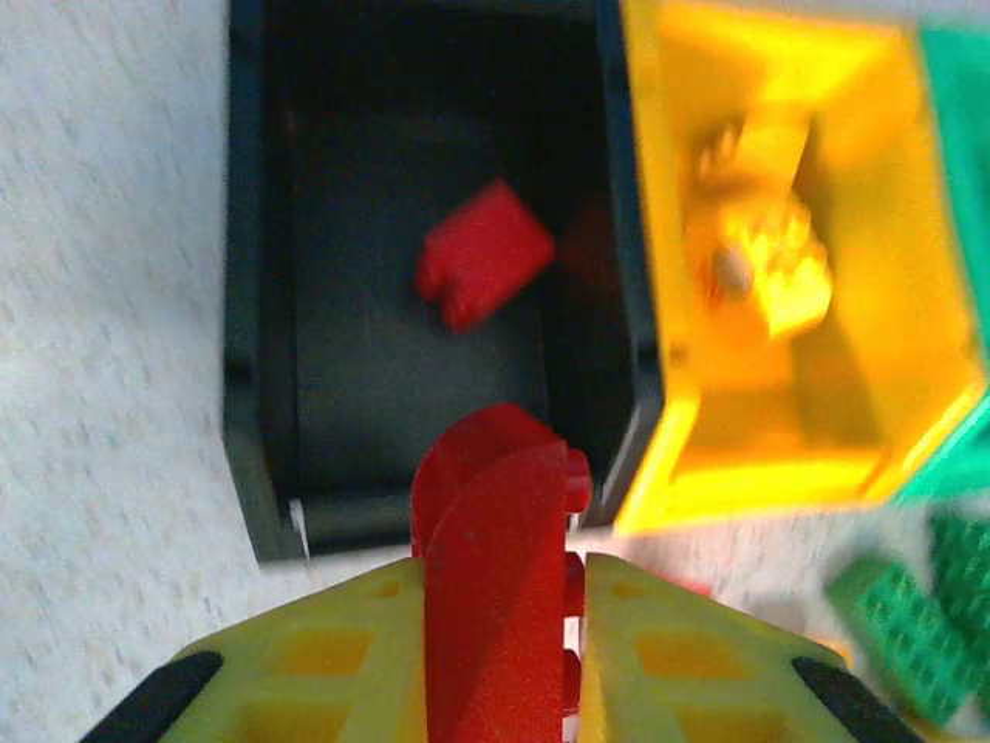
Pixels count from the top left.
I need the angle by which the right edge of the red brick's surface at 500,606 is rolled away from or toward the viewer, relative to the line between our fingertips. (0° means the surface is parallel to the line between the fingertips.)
15° away from the viewer
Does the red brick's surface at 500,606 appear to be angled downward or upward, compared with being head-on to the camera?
Downward
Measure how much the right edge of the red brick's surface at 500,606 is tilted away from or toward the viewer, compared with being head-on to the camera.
16° away from the viewer
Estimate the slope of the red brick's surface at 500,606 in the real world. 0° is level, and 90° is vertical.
15°
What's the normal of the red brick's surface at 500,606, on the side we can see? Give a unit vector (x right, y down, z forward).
[0.24, 0.11, -0.97]
